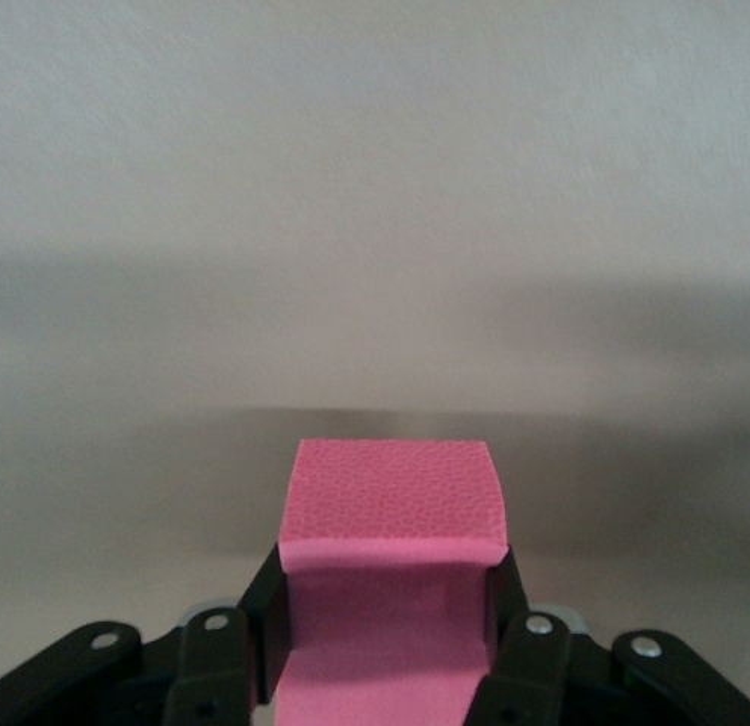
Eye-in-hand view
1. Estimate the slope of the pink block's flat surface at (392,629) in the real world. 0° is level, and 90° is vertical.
2°
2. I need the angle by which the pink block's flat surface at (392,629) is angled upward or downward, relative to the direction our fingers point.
downward by 10°
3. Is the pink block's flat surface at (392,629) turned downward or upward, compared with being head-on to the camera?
downward
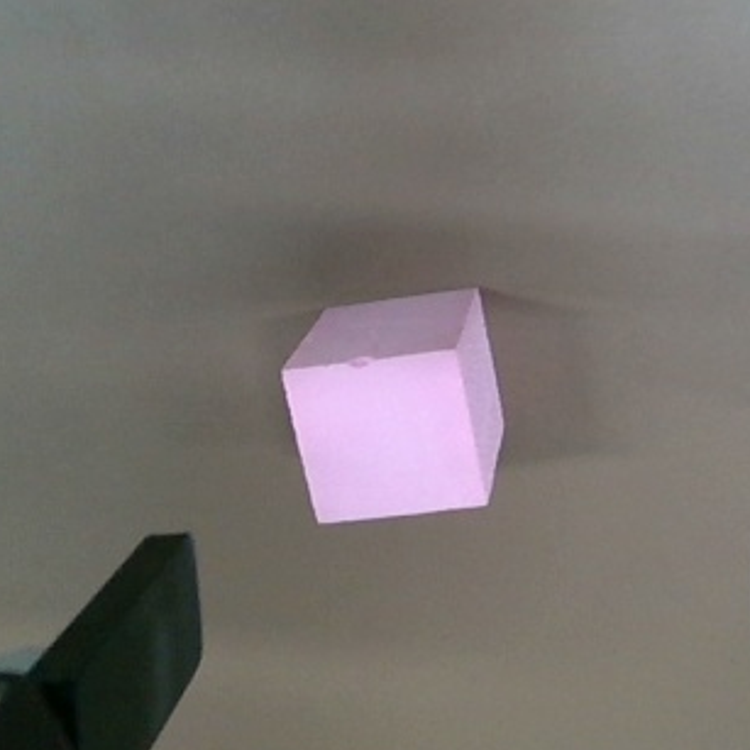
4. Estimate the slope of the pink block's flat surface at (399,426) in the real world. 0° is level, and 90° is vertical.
4°
